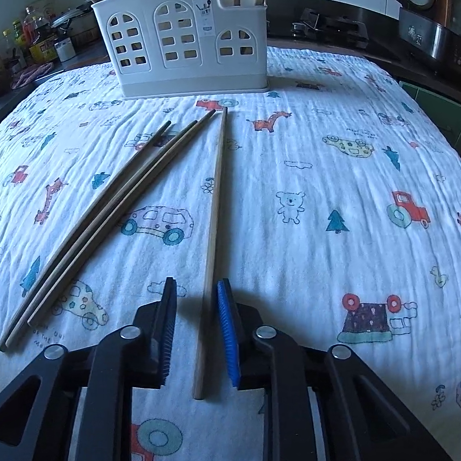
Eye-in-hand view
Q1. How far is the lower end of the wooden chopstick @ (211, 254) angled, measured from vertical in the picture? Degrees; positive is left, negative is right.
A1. 5

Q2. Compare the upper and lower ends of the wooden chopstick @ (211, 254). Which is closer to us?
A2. the lower end

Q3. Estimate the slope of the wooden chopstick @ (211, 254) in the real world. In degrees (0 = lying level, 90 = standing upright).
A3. 1 deg

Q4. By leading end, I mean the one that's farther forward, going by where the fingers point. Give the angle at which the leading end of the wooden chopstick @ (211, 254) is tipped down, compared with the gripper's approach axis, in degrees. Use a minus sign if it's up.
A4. -41

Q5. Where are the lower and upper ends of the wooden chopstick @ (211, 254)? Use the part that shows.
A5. (196, 399) and (222, 107)

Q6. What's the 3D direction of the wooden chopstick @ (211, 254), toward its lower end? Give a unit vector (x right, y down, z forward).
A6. x=-0.03, y=0.83, z=-0.55

